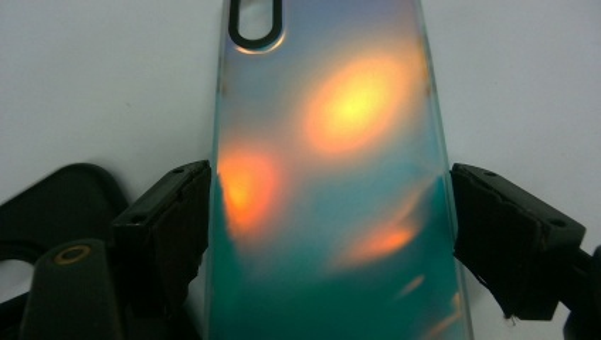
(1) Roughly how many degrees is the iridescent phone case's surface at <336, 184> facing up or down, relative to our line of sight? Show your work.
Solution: Normal (right, down, forward): [-0.06, -0.23, -0.97]
Result: Up by 10°.
